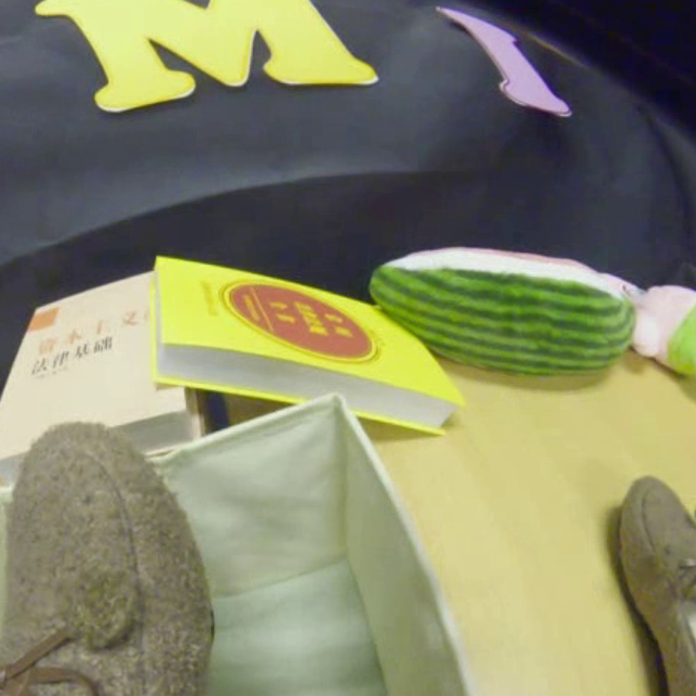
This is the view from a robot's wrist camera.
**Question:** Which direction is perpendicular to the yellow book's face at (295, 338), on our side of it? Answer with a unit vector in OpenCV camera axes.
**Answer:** x=0.45, y=-0.79, z=-0.41

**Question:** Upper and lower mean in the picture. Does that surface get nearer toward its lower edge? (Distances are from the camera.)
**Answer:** Yep

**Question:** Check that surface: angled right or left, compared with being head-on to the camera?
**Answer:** Right

